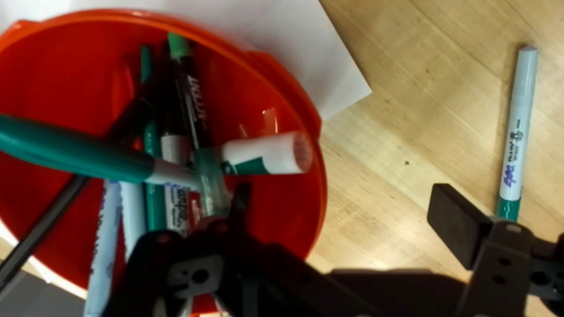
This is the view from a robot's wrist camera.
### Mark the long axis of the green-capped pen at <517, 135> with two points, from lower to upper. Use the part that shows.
<507, 219> and <527, 45>

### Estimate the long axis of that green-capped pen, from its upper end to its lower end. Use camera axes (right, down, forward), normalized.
x=0.21, y=0.88, z=0.43

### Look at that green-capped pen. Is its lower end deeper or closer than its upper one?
Deeper.

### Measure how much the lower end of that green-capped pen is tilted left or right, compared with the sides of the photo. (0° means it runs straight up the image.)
Left by 7 degrees.

